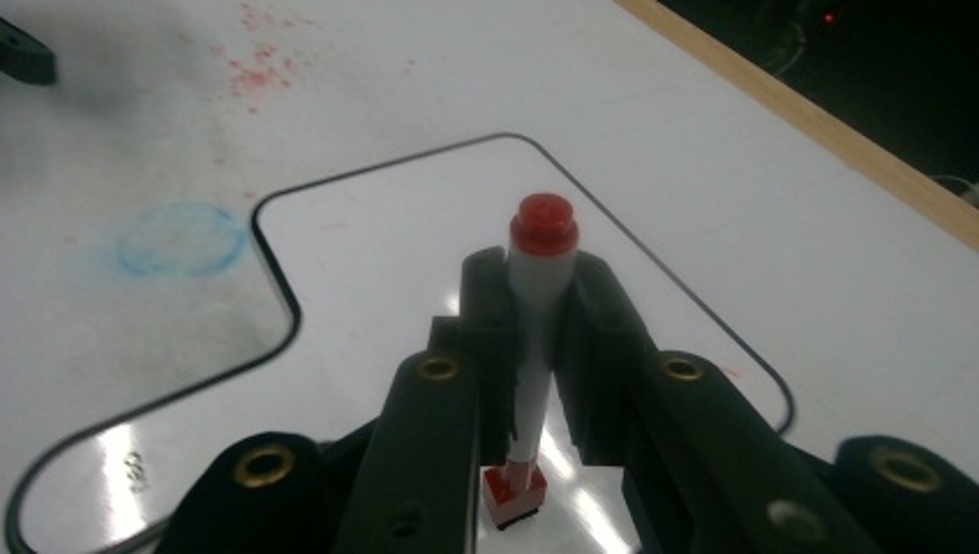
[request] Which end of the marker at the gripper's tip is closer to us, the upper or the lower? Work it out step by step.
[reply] Ends: upper (551, 194); lower (515, 530)
Axis, lower to upper (right, down, forward): x=0.03, y=-0.82, z=-0.56
Result: Upper
